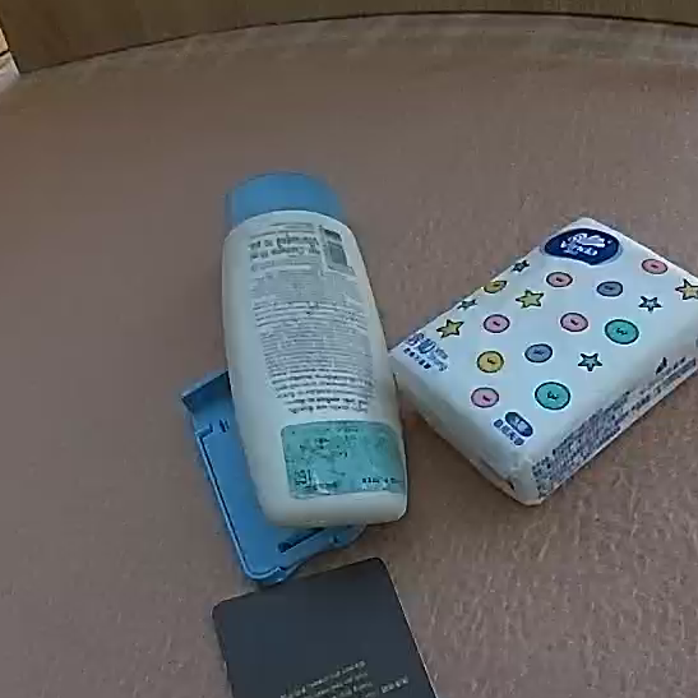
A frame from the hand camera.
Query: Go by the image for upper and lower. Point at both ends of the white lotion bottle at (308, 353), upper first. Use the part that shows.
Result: (276, 174) and (343, 533)
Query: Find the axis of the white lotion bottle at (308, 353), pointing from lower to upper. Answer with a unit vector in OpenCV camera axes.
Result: (-0.17, -0.72, 0.67)
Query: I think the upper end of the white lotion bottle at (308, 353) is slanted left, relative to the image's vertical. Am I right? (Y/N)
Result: Y
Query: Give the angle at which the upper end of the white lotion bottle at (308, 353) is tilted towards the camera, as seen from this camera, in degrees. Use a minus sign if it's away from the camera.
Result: -45
